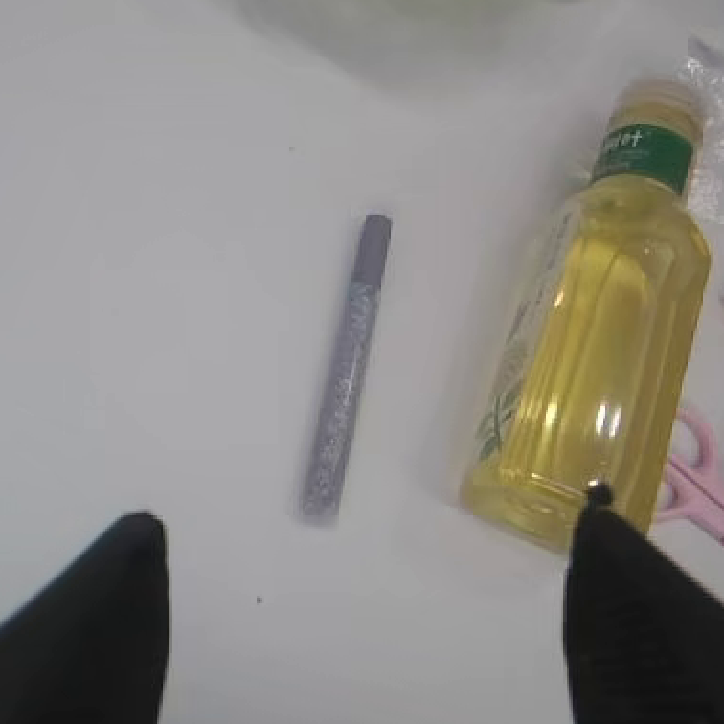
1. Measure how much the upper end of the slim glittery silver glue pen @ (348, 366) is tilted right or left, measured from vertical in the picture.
12 deg right
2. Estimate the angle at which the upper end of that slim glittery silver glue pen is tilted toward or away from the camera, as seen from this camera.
21 deg away from the camera
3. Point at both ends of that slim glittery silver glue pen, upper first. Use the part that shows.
(380, 215) and (315, 520)
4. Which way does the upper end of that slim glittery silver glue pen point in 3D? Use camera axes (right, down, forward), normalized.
[0.19, -0.91, 0.36]
